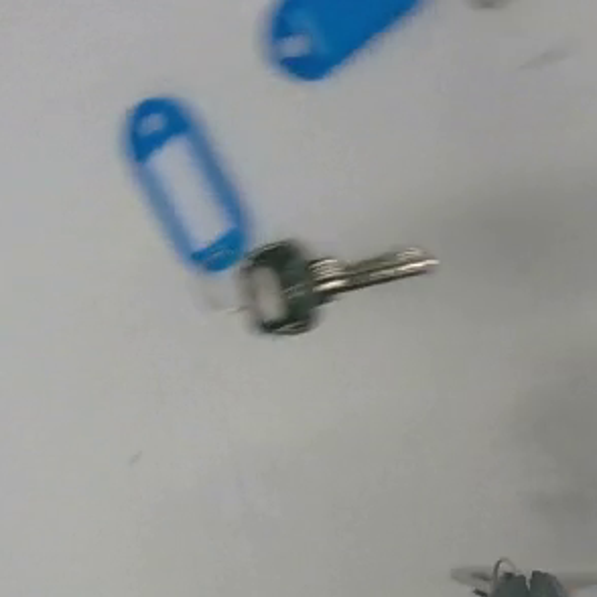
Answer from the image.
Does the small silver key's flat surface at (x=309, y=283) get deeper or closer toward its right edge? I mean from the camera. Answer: Closer
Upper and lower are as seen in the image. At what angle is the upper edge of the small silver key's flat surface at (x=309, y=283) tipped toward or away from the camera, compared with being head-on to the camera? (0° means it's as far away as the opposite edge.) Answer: Away from the camera by 5 deg
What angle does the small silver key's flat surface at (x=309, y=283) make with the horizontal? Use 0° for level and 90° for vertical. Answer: 0 deg
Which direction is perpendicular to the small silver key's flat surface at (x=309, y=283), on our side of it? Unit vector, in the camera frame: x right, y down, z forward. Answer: x=-0.40, y=-0.06, z=-0.92
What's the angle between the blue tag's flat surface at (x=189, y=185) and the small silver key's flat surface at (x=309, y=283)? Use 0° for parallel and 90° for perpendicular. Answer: 1 deg
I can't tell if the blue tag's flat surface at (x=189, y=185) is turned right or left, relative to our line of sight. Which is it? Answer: Left
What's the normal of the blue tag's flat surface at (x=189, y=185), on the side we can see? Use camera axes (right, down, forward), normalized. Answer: x=-0.41, y=-0.07, z=-0.91
